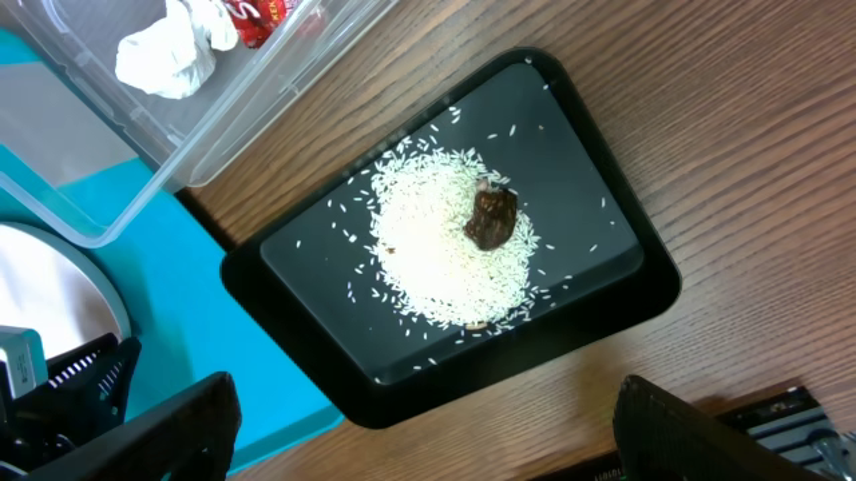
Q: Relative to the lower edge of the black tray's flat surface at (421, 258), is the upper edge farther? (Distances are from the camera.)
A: no
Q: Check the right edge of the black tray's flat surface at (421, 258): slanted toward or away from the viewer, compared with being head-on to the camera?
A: toward
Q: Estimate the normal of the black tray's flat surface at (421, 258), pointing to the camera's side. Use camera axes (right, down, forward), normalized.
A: x=-0.16, y=0.43, z=-0.89
